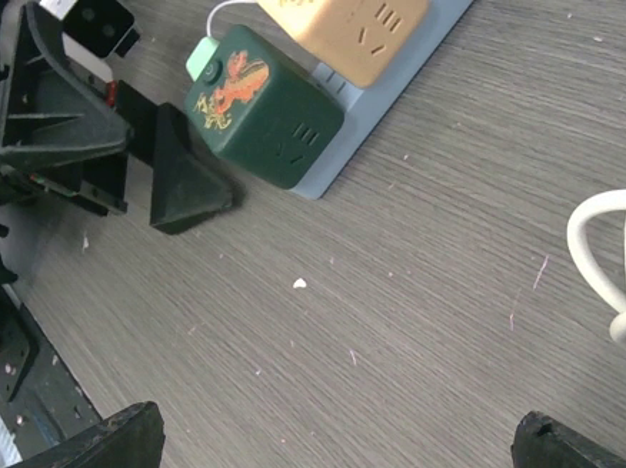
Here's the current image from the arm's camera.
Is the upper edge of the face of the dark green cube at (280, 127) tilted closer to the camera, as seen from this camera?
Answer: yep
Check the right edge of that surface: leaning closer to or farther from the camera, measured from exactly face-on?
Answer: farther from the camera
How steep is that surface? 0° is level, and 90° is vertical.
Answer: 90 degrees
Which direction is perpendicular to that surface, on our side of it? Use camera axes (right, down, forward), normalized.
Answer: x=0.45, y=0.60, z=-0.66
